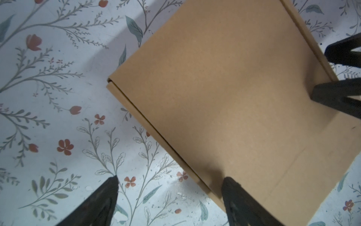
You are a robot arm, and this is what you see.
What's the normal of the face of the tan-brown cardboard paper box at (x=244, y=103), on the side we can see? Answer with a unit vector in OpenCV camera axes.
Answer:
[0.22, 0.03, -0.98]
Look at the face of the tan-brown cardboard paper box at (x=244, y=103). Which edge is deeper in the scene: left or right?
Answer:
Right.
